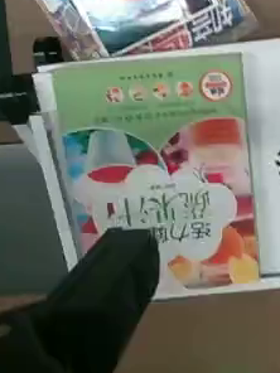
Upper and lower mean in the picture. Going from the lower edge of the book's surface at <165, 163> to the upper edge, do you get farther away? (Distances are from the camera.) no
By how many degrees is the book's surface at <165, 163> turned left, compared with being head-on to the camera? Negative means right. 15
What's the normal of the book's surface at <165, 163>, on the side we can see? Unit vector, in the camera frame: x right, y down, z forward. (-0.27, 0.42, -0.87)
